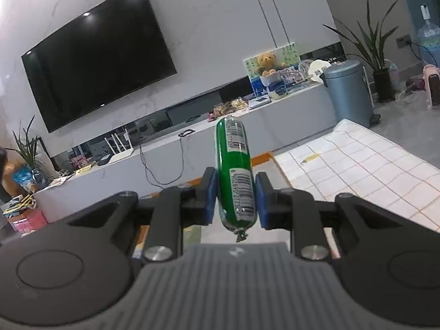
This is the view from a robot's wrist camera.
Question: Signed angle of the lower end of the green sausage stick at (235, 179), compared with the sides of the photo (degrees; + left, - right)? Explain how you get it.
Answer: Ends: lower (242, 241); upper (229, 116)
Result: -6

